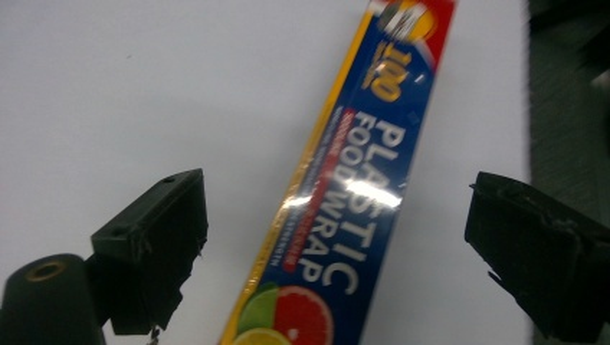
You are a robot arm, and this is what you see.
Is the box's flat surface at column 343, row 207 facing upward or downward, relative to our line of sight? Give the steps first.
Normal (right, down, forward): [0.09, -0.38, -0.92]
Result: up
